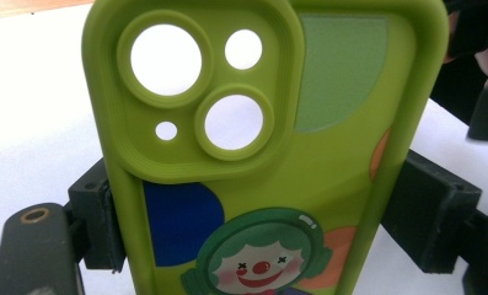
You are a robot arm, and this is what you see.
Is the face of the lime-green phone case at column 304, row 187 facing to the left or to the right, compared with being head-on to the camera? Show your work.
Normal (right, down, forward): (0.21, 0.45, -0.87)
Result: To the right
